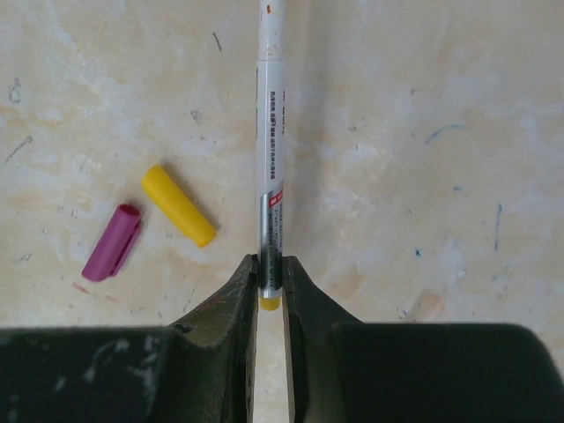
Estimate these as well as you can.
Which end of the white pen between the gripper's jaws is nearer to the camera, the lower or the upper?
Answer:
the upper end
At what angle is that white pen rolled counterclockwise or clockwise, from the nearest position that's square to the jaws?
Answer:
0 degrees
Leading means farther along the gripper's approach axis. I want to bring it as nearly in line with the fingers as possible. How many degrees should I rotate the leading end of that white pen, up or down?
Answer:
turn it 60 degrees down
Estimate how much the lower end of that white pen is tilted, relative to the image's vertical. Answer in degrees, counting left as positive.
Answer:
0
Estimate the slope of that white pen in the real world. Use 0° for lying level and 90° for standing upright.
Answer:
1 degree
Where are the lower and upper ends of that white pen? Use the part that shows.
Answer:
(269, 309) and (272, 0)
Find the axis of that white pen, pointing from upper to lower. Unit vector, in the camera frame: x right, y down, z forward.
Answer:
[-0.02, 0.94, 0.34]
